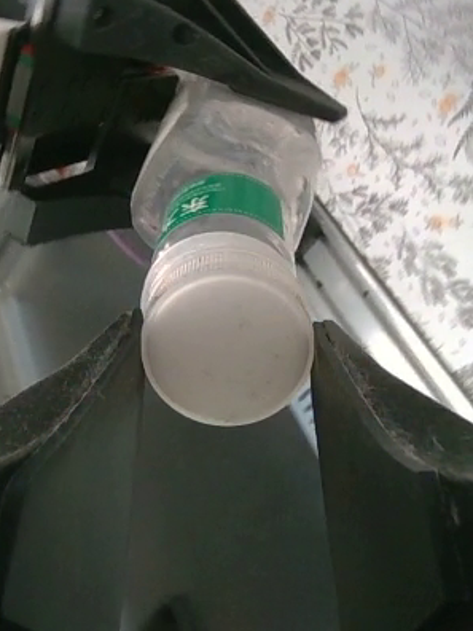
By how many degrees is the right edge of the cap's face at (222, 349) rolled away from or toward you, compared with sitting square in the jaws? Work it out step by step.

Normal (right, down, forward): x=0.01, y=0.41, z=-0.91
Line between the fingertips: x=1.00, y=0.00, z=0.00
Result: away from me by 1°

